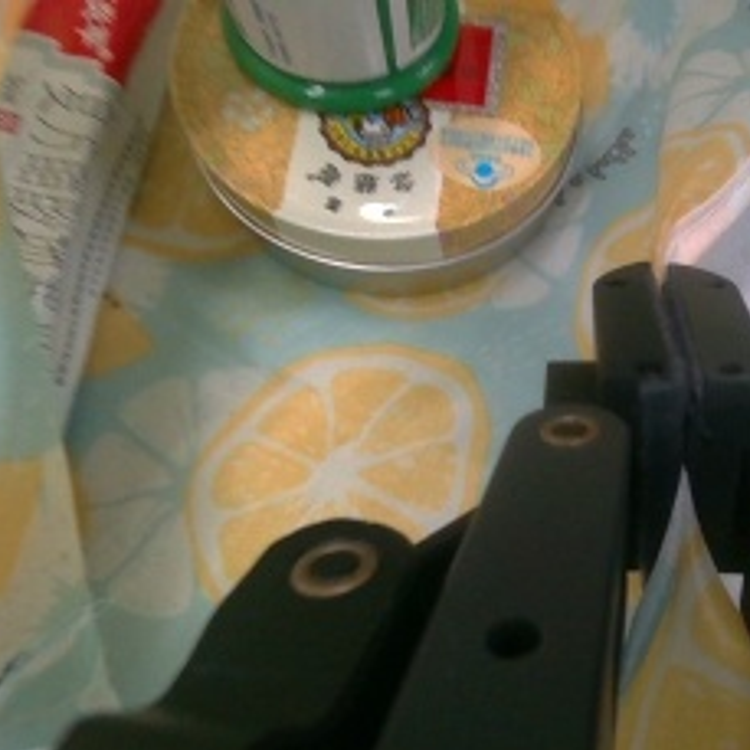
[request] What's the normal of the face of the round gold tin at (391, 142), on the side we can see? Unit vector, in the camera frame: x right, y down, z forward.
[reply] (-0.13, -0.31, -0.94)
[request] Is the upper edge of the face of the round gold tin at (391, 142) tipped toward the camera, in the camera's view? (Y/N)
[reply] N
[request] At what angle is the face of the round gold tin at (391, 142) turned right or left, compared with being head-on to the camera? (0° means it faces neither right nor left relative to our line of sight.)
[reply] 6° left
